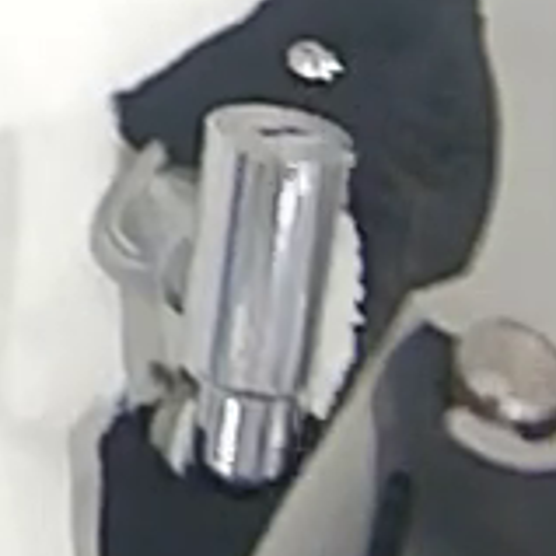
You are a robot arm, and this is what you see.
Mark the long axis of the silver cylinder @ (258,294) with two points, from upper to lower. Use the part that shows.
(286,109) and (228,484)
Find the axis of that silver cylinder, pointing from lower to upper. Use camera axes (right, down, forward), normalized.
x=0.18, y=-0.95, z=-0.26
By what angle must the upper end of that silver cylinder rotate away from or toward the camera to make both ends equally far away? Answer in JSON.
{"turn": "away", "degrees": 16}
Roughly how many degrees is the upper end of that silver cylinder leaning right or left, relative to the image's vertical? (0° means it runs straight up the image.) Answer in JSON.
{"direction": "right", "degrees": 9}
